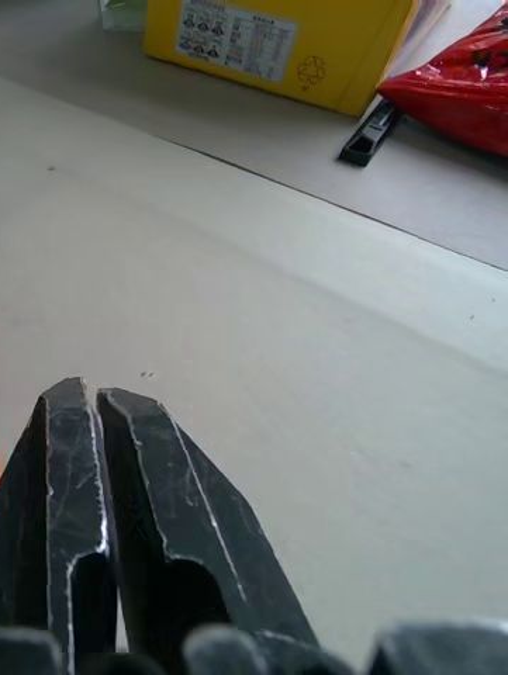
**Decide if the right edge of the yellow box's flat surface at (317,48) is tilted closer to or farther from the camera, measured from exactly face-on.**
Closer

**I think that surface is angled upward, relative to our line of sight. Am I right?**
No

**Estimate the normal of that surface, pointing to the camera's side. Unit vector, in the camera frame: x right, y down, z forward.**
(-0.34, 0.58, -0.74)

